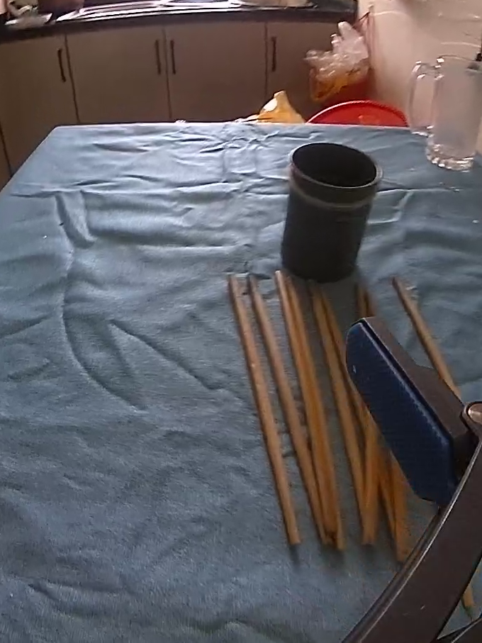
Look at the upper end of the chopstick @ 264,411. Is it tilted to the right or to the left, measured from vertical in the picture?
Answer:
To the left
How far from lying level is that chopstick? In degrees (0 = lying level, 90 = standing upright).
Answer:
0 deg
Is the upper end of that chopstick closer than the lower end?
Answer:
Nope
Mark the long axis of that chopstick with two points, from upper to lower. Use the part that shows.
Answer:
230,275 and 294,545
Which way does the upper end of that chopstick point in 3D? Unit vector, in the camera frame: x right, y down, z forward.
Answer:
x=-0.19, y=-0.72, z=0.66
